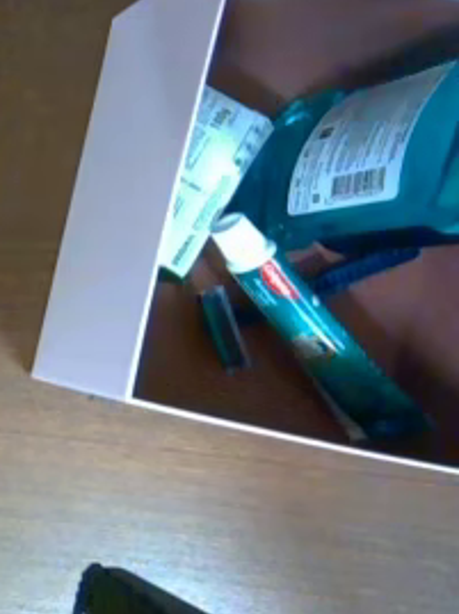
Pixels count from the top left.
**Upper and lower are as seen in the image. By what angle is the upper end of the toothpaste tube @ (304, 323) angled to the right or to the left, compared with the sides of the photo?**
39 degrees left

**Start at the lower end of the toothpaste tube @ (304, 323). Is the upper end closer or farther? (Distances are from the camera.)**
Closer

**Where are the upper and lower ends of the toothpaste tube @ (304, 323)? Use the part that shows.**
(220, 219) and (398, 440)

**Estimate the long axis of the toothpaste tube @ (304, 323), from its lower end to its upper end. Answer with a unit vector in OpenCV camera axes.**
[-0.51, -0.73, -0.45]

